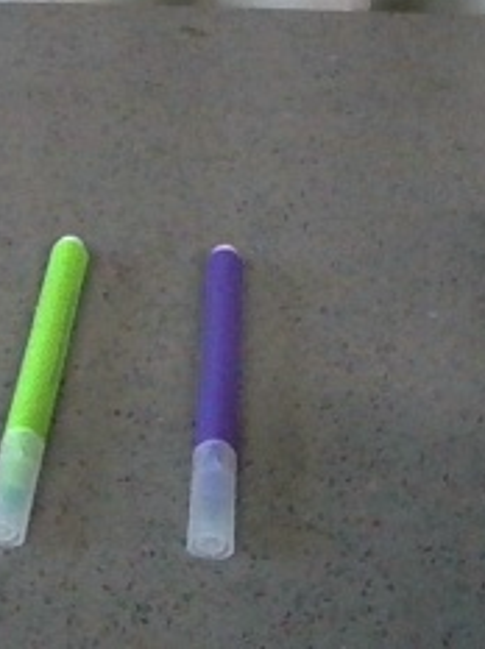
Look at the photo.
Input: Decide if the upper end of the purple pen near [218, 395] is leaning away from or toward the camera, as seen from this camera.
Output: away
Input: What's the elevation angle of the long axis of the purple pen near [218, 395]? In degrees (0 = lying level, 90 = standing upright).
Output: 3°
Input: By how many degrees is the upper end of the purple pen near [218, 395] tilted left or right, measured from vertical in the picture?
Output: 3° right
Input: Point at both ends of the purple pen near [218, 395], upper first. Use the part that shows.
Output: [226, 246] and [209, 557]
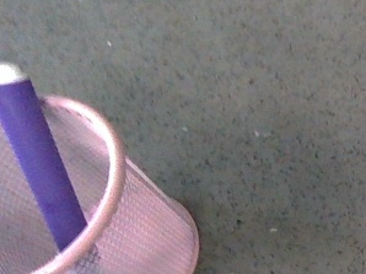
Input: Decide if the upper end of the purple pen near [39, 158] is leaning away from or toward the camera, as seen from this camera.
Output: toward
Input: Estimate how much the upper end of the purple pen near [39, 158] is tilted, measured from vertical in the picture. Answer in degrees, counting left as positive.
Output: 22
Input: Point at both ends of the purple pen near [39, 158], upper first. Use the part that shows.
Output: [1, 63] and [73, 246]
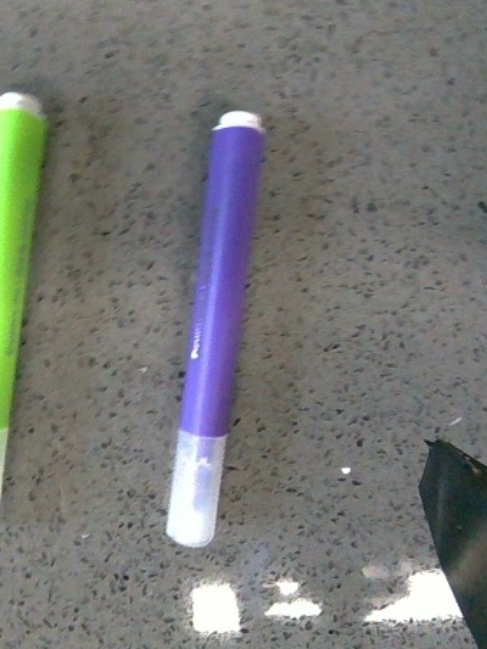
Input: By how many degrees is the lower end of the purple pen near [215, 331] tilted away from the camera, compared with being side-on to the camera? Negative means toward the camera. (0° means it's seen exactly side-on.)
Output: 1
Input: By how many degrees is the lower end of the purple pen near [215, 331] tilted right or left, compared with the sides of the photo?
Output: 8° left
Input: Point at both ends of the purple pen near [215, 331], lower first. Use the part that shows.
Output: [186, 545] and [245, 112]
